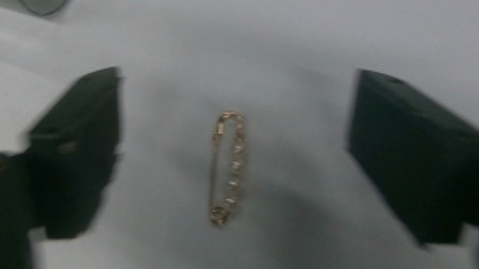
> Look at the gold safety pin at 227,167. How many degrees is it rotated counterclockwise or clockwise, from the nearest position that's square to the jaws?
8 deg CW
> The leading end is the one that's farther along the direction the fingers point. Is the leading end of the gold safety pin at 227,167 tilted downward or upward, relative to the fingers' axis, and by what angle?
48 deg up
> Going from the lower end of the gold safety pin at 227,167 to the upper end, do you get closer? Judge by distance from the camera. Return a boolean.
false
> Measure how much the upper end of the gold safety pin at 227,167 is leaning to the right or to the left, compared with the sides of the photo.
4 deg right
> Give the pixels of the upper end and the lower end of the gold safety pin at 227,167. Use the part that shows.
231,111 and 223,226
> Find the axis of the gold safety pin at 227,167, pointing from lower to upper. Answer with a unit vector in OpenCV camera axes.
(0.06, -0.96, 0.25)
